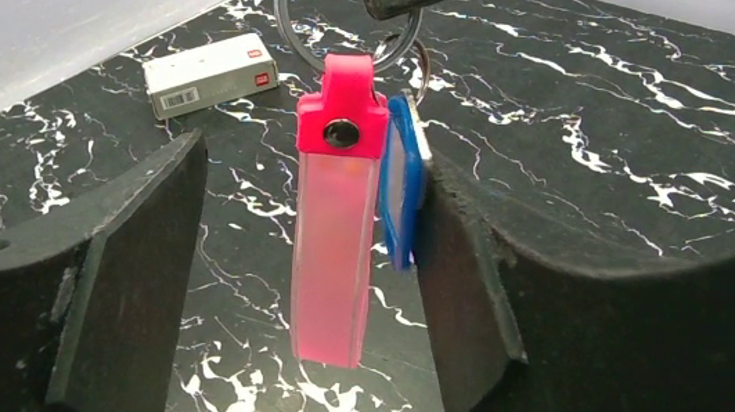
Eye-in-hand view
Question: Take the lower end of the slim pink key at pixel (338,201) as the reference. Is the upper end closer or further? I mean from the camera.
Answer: Closer.

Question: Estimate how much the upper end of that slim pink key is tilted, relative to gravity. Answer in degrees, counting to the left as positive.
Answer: -9

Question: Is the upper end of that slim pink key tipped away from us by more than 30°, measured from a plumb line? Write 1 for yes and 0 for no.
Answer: 0

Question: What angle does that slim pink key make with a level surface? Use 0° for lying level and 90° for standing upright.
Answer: 74°.

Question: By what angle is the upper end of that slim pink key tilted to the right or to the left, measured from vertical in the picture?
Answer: To the right by 4°.

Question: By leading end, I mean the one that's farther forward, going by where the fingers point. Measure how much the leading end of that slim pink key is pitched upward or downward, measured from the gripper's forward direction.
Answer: Upward by 61°.

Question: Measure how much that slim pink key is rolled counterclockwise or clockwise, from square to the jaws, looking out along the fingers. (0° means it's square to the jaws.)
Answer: Clockwise by 3°.

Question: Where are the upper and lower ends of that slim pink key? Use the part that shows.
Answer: (349,54) and (325,364)

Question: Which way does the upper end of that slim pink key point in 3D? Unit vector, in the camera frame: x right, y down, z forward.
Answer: [0.09, -0.83, -0.55]

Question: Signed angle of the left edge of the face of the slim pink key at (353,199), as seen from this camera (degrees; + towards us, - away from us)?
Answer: -3

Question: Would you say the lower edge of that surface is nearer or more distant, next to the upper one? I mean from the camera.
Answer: More distant.

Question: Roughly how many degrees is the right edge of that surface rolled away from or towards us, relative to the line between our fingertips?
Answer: Towards us by 6°.

